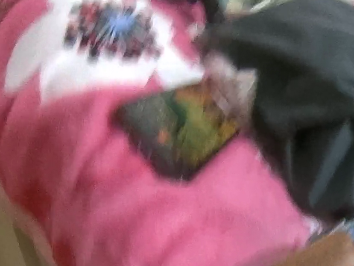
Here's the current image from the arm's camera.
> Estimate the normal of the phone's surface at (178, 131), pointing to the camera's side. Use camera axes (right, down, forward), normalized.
(0.65, -0.59, -0.48)
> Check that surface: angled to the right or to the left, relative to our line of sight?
Right
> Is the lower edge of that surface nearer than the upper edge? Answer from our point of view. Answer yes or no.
Yes
